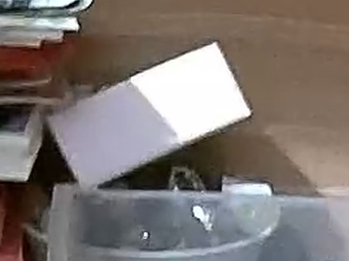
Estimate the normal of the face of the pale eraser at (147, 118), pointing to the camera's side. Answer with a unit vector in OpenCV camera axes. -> x=0.09, y=-0.03, z=-1.00
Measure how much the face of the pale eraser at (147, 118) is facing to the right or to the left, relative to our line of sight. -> Right by 3°
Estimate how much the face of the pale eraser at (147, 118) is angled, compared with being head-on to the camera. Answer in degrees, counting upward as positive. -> 3
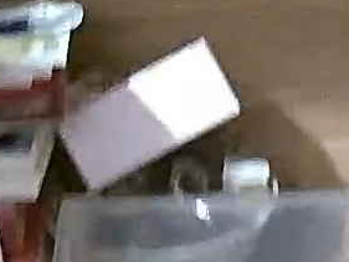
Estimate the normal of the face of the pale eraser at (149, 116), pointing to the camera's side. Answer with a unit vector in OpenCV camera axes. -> x=0.01, y=0.15, z=-0.99
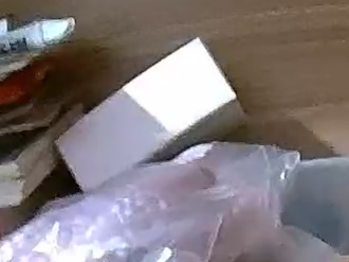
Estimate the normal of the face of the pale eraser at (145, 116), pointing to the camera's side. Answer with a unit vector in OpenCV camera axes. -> x=-0.16, y=-0.06, z=-0.98
